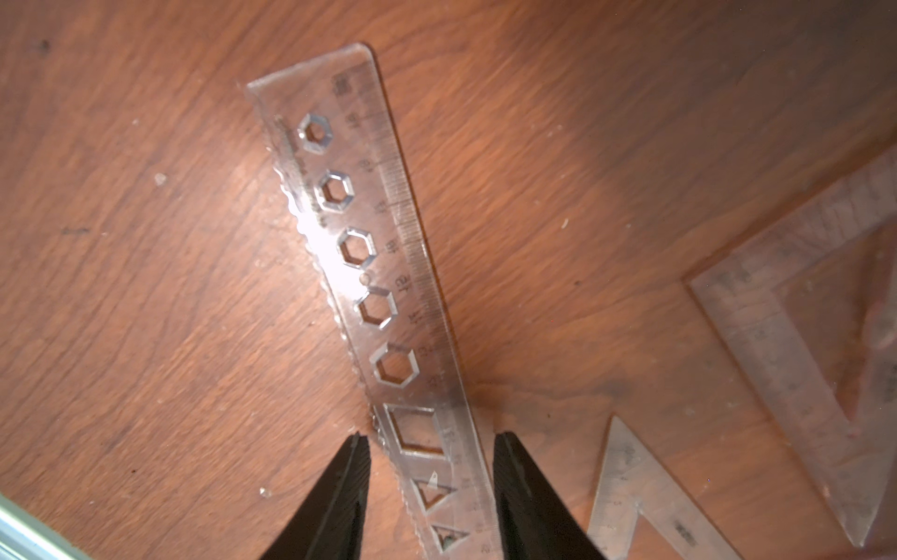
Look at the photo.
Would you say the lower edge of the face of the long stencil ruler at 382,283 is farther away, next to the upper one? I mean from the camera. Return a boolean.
true
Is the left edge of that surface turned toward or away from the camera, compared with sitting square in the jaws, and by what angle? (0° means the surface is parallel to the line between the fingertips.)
away by 2°
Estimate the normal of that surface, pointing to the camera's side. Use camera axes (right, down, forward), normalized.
x=-0.01, y=0.32, z=-0.95
